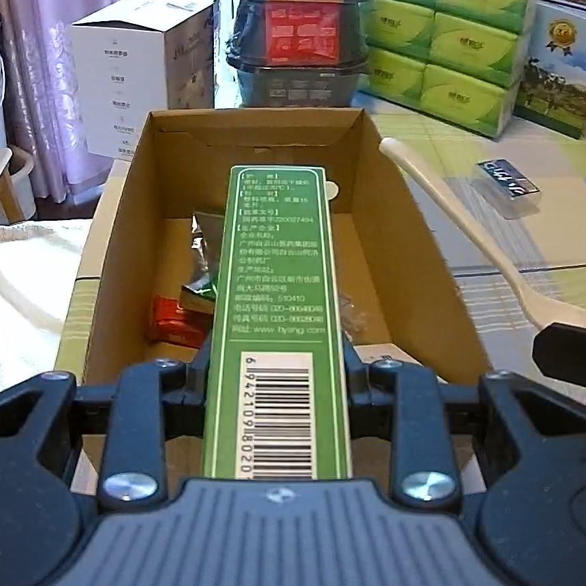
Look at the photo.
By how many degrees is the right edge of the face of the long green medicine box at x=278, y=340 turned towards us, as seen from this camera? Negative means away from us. 0
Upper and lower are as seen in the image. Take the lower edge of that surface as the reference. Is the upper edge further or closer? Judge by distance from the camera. Further.
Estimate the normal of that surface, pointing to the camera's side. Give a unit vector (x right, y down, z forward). [0.02, -0.62, -0.79]
